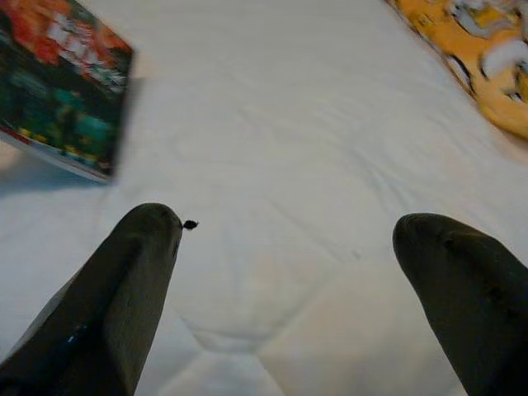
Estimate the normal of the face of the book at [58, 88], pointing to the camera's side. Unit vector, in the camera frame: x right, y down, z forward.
x=0.82, y=-0.26, z=-0.51
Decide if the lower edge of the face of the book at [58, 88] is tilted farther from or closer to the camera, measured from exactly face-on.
Closer.
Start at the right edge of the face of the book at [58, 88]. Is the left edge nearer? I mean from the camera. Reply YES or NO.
YES
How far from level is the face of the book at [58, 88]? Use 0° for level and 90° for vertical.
57 degrees.
